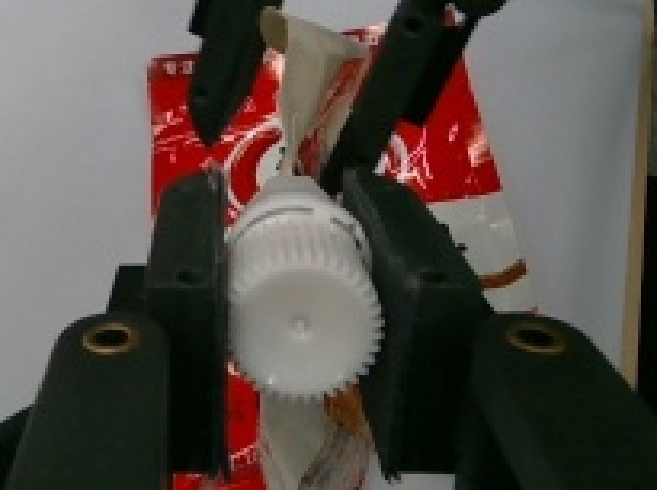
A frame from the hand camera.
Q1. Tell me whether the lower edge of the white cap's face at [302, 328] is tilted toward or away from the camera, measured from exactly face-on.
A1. away

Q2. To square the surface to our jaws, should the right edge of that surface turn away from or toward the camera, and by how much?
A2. turn it 5 degrees away from the camera

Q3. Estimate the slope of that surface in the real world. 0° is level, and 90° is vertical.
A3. 42 degrees

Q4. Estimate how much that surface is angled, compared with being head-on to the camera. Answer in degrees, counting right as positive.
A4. 2

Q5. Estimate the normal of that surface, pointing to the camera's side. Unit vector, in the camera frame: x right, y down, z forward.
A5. [0.07, 0.27, -0.96]

